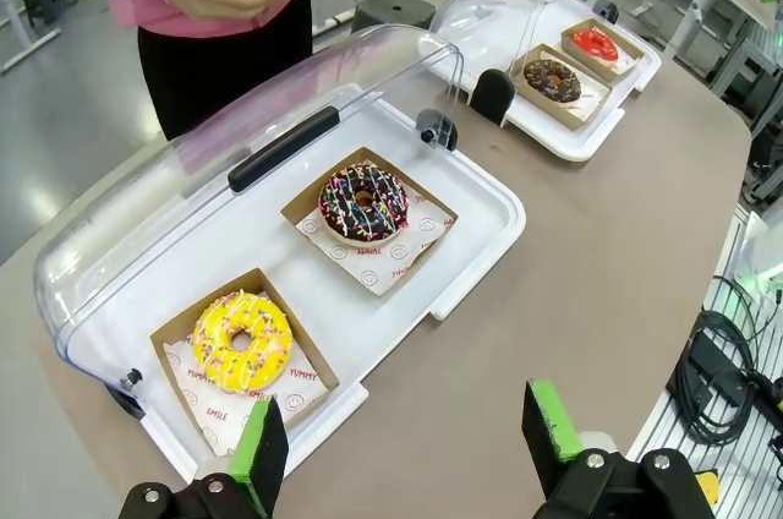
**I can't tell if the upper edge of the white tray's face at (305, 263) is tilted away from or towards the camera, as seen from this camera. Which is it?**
Away

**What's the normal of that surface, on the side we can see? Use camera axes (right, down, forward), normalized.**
(0.09, -0.45, -0.89)

